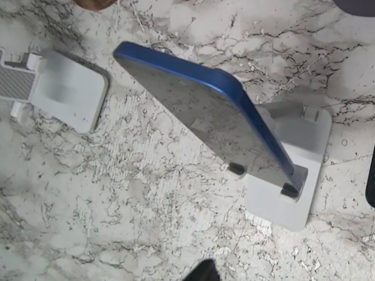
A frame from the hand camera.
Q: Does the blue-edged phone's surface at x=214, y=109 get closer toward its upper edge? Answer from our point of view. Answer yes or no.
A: Yes
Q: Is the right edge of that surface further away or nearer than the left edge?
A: Nearer
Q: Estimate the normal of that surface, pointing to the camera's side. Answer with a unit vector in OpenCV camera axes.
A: [-0.51, 0.85, -0.16]
